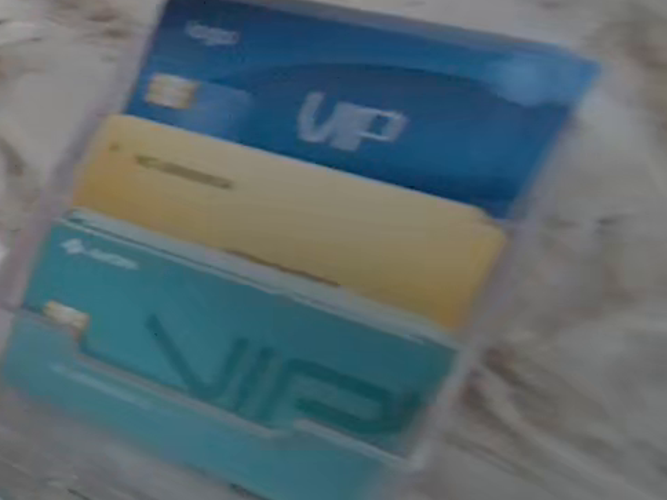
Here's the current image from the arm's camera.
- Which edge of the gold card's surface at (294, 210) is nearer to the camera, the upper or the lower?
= lower
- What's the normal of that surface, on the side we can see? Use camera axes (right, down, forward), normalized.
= (0.22, -0.47, -0.85)
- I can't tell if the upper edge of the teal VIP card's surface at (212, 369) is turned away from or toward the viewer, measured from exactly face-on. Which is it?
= toward
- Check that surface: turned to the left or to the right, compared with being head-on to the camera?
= left
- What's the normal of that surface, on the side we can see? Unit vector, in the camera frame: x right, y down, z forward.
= (-0.11, 0.36, -0.93)
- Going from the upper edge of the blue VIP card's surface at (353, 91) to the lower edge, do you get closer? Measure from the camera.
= nope
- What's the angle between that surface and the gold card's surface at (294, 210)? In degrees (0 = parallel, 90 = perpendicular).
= 49 degrees
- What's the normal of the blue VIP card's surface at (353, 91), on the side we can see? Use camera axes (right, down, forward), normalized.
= (-0.10, 0.29, -0.95)
